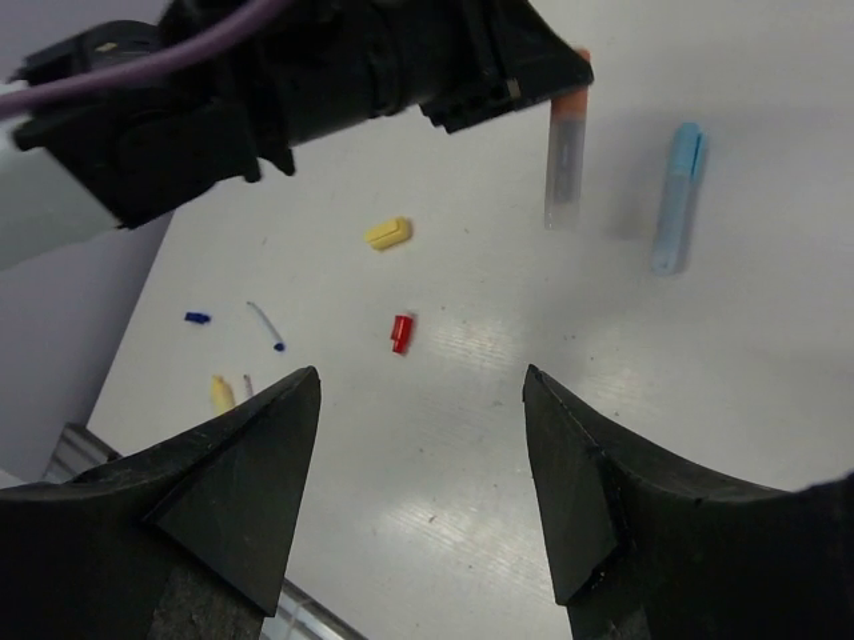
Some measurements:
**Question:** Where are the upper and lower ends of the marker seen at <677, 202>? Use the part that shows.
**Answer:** <693, 123> and <662, 275>

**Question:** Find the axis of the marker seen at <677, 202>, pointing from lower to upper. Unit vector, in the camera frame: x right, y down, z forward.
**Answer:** (0.26, -0.96, 0.12)

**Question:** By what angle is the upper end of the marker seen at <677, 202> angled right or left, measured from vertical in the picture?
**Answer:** right by 11 deg

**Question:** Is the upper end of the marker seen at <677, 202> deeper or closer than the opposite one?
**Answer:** deeper

